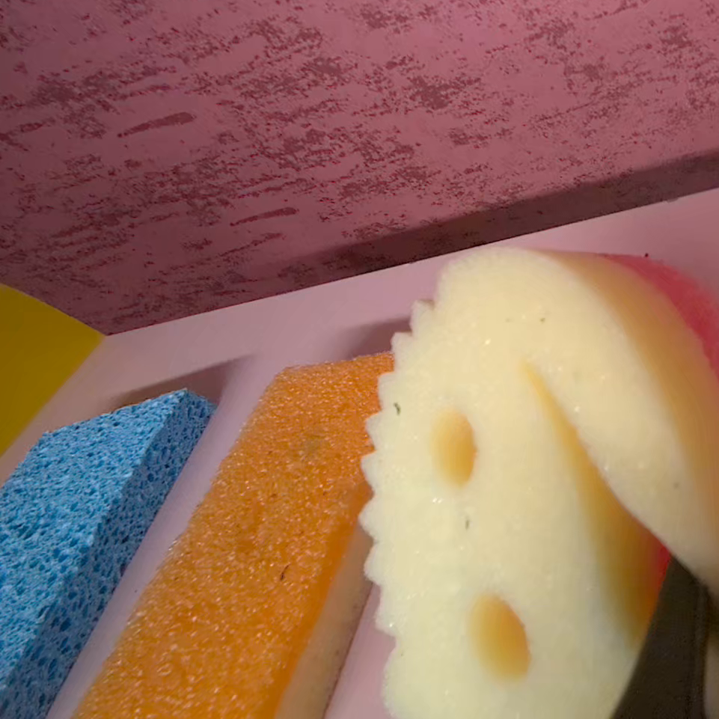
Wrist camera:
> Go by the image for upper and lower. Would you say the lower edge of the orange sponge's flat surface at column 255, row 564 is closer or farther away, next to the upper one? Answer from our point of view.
Closer
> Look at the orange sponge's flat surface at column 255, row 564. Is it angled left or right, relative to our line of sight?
Left
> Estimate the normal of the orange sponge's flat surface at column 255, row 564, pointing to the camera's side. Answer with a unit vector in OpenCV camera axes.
[-0.64, -0.55, -0.54]
